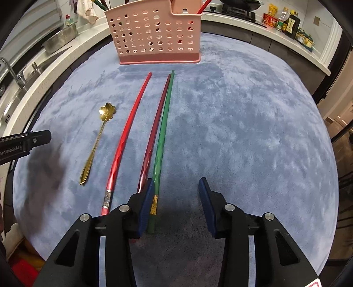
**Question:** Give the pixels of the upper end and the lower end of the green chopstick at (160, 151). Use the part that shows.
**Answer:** (172, 69) and (151, 233)

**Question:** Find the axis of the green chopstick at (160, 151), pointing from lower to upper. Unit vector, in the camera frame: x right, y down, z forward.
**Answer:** [0.07, -0.89, 0.46]

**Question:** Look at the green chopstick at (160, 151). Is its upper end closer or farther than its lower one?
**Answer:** Farther.

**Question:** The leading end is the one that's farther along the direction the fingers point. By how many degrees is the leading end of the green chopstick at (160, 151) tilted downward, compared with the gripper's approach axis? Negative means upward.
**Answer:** -50

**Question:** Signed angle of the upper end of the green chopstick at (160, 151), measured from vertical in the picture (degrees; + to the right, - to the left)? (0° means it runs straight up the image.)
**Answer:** 7

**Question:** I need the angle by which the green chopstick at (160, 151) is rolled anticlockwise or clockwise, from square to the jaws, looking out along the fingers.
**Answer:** Clockwise by 5 deg.

